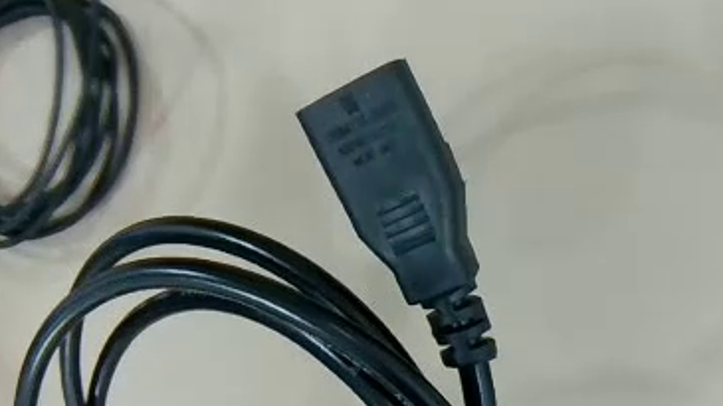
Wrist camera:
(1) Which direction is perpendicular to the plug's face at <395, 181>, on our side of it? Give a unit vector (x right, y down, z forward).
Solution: [-0.23, 0.13, -0.97]
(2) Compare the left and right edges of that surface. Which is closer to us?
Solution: the right edge
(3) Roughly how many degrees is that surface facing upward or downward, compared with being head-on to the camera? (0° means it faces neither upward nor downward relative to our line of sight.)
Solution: downward by 6 degrees
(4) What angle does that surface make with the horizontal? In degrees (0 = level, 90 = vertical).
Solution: 4 degrees
